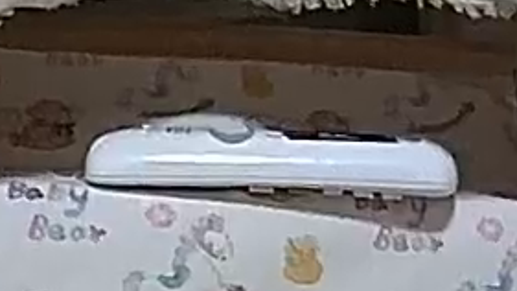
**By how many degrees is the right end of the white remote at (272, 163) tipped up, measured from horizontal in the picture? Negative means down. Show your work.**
Ends: right (459, 179); left (84, 152)
Result: -4

